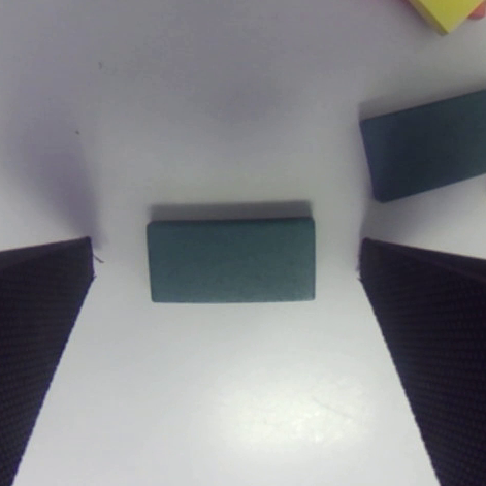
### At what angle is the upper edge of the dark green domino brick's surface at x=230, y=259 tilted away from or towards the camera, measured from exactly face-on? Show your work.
Normal (right, down, forward): (-0.04, 0.23, -0.97)
Result: 15 degrees towards

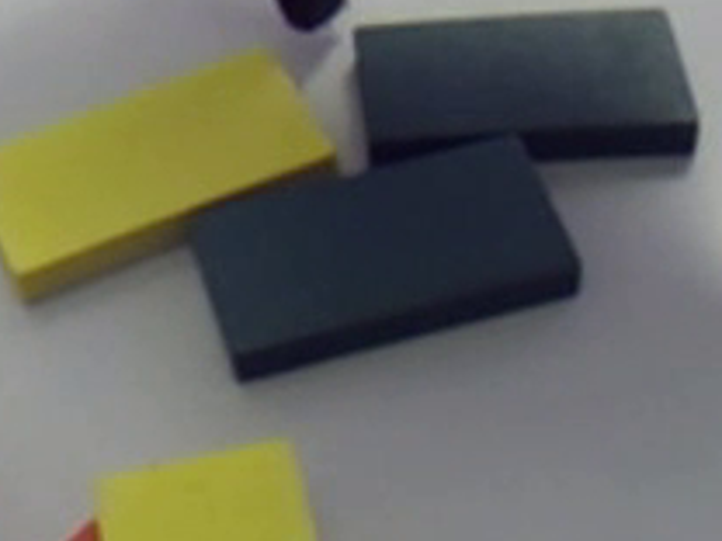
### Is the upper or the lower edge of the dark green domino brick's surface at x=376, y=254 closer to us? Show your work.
Normal (right, down, forward): (-0.03, -0.62, -0.79)
Result: lower

